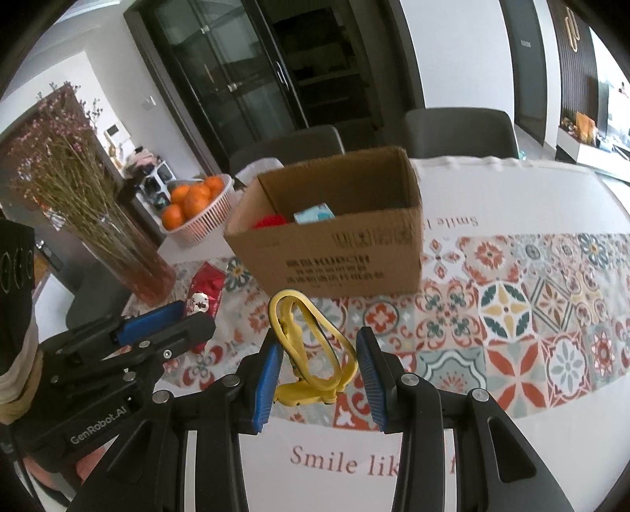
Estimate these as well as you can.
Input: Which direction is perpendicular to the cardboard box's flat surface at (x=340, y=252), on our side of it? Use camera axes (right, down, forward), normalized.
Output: [-0.15, 0.77, -0.63]
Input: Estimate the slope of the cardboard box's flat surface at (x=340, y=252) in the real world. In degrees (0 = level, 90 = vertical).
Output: 89 degrees
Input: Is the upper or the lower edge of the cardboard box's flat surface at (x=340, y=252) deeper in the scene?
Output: the lower edge
